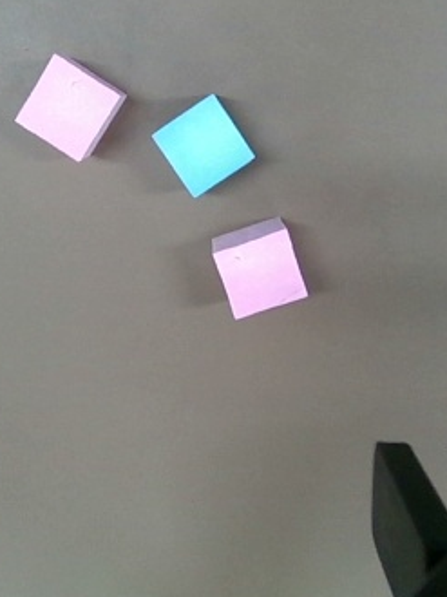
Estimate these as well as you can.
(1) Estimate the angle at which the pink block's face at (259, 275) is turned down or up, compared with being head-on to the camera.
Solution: Down by 14 deg.
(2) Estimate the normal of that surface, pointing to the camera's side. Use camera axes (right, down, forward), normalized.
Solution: x=0.03, y=0.28, z=-0.96
